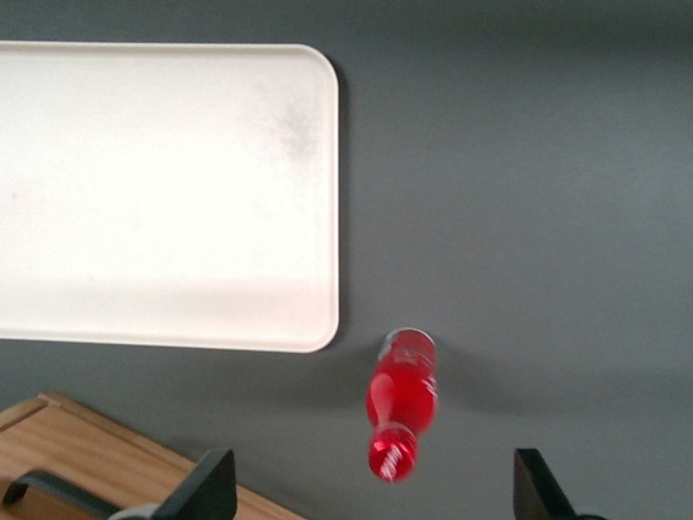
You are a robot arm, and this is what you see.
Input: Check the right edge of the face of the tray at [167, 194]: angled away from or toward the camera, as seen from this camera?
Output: Toward
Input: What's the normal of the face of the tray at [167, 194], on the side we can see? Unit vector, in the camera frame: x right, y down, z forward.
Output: x=-0.16, y=0.10, z=-0.98
